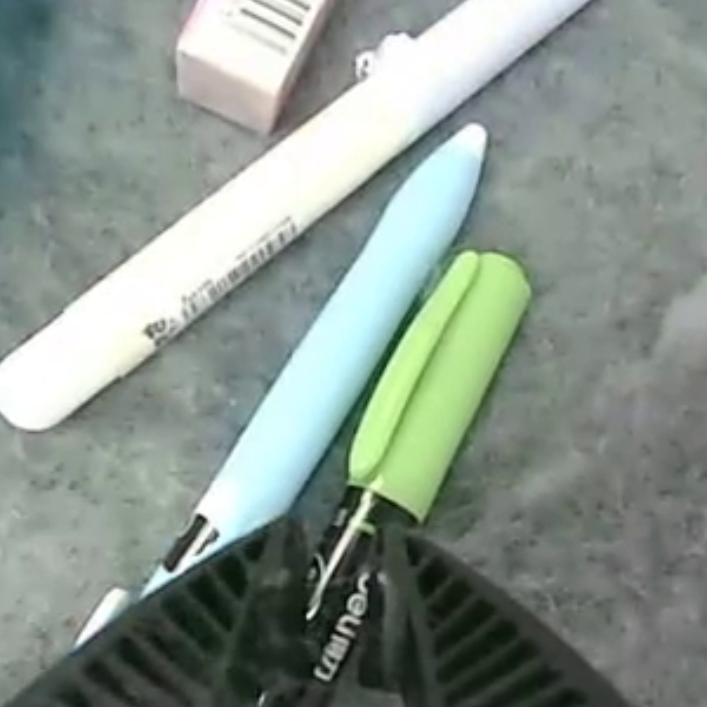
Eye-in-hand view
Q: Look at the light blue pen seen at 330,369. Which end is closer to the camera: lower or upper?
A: The lower end.
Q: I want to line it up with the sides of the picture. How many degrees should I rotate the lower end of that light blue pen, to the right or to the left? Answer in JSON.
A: {"turn": "right", "degrees": 33}
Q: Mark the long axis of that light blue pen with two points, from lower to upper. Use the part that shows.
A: 173,610 and 485,130
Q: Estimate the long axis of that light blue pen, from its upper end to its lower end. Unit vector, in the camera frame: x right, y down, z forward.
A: (-0.51, 0.79, -0.34)
